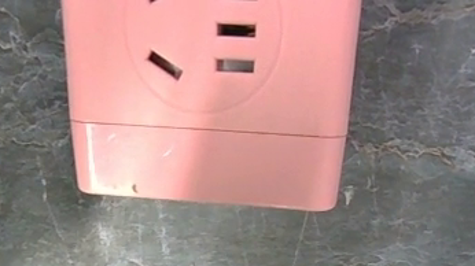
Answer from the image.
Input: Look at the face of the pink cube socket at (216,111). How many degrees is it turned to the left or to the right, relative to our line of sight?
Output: 11 degrees left.
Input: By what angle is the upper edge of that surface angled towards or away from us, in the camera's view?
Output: 6 degrees towards.
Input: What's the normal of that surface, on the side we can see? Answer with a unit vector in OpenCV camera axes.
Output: [-0.15, 0.13, -0.98]
